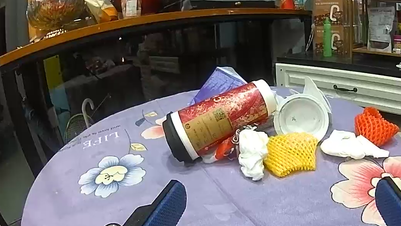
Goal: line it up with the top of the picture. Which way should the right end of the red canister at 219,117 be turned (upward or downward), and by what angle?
Turn it 28 degrees down.
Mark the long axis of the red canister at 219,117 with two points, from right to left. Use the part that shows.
271,90 and 168,145
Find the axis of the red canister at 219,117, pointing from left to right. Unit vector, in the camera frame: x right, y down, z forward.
x=0.89, y=-0.45, z=0.06
